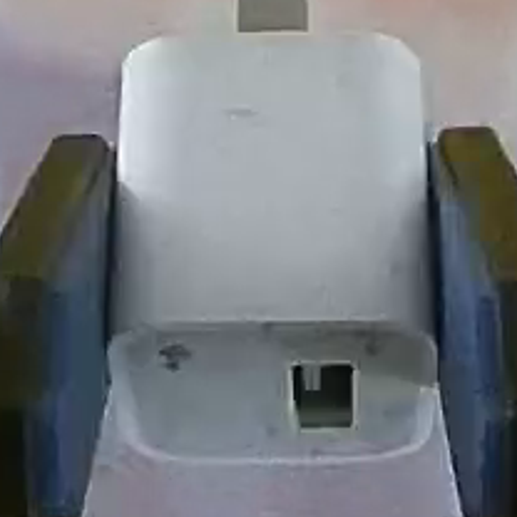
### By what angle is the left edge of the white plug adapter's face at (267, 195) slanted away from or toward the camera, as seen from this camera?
away by 3 deg

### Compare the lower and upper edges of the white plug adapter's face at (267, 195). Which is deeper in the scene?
upper

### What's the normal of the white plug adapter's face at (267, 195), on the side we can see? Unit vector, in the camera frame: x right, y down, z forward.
x=-0.04, y=-0.53, z=-0.85

